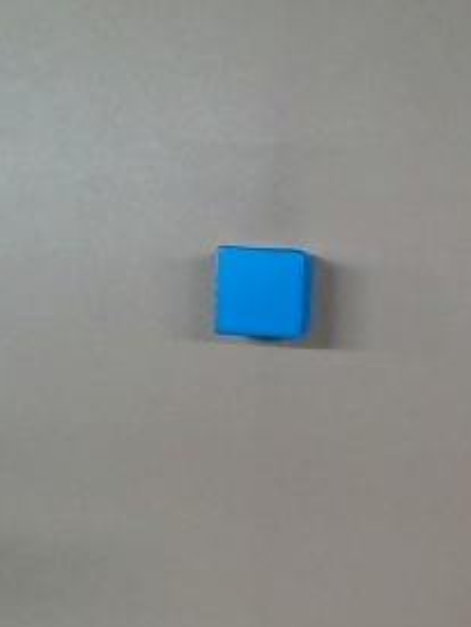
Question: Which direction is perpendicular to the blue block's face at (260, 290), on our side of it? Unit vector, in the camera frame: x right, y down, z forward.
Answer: x=-0.18, y=0.04, z=-0.98

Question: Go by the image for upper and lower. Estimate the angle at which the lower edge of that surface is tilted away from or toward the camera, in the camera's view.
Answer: Away by 1 deg

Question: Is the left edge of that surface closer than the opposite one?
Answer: Nope

